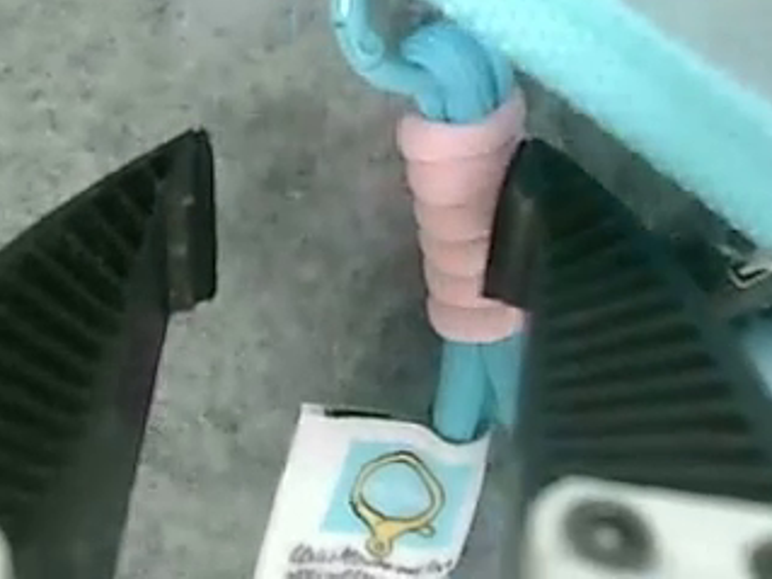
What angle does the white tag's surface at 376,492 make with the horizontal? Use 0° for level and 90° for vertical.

9 degrees

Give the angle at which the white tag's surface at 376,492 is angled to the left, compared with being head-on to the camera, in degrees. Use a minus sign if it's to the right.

3

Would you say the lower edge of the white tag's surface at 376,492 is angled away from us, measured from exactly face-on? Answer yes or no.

yes

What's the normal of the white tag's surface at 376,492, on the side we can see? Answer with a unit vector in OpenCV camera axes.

(-0.03, 0.57, -0.82)

